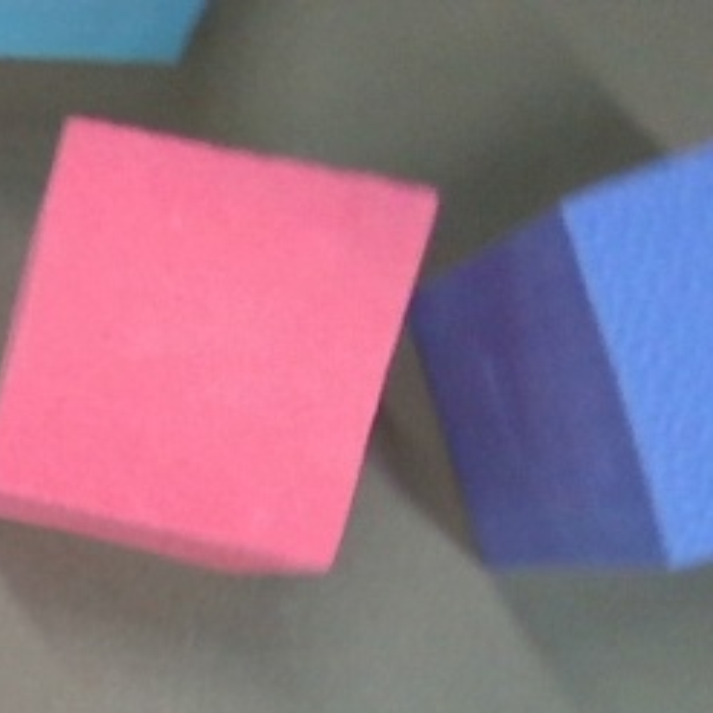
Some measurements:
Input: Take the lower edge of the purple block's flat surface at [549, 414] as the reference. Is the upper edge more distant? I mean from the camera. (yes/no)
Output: no
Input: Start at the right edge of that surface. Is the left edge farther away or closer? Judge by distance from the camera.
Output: farther away
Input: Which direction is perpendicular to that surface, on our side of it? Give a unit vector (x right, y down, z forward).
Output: [-0.87, 0.30, -0.38]
